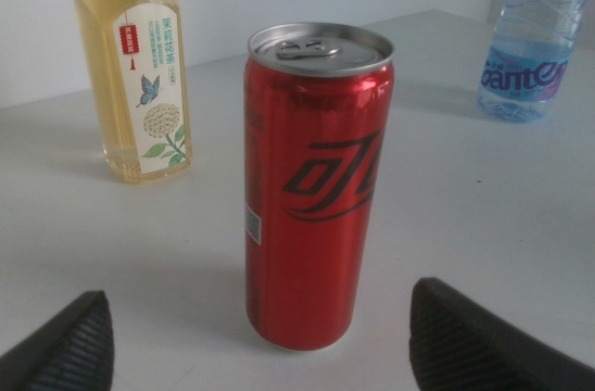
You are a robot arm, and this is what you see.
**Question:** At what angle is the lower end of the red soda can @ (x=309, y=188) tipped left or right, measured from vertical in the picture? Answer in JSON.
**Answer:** {"direction": "left", "degrees": 3}

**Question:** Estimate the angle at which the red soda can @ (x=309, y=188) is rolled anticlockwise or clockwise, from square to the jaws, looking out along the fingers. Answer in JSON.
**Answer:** {"direction": "none", "degrees": 0}

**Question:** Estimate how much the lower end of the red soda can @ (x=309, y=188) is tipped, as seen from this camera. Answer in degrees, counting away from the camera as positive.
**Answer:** 40

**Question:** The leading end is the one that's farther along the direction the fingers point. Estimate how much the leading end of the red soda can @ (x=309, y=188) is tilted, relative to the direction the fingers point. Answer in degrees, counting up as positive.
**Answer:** -74

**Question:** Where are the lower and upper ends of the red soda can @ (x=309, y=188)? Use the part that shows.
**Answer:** (x=300, y=350) and (x=320, y=23)

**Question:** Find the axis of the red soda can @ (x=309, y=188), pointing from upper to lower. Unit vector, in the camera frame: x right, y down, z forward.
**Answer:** (-0.03, 0.80, 0.59)

